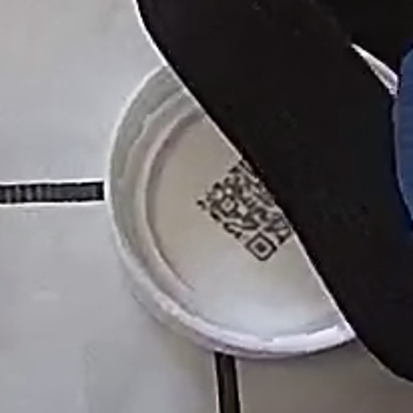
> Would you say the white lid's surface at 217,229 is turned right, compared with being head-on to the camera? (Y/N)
Y
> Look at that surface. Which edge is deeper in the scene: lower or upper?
Upper
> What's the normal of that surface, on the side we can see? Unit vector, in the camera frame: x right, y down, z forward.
x=0.14, y=-0.27, z=-0.95
